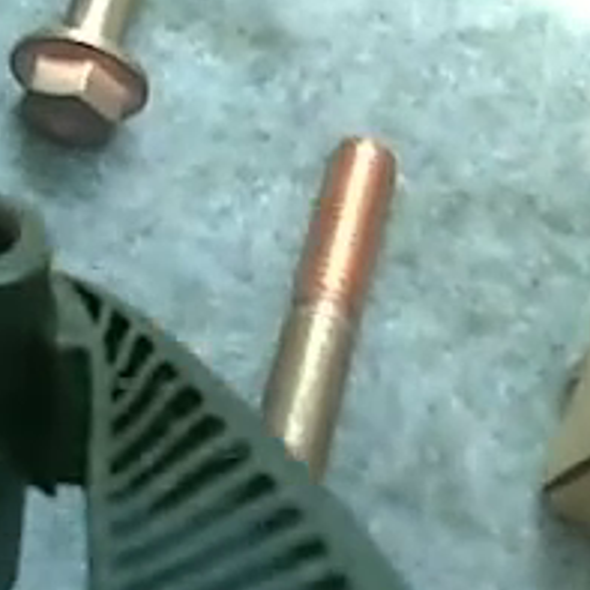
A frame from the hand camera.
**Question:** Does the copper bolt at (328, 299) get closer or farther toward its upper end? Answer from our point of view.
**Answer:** Farther.

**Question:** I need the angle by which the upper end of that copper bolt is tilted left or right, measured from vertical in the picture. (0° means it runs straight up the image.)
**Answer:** Right by 15 degrees.

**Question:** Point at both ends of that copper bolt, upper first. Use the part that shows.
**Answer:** (371, 138) and (284, 464)

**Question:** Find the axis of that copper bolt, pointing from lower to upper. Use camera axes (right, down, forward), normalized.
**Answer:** (0.26, -0.87, 0.42)

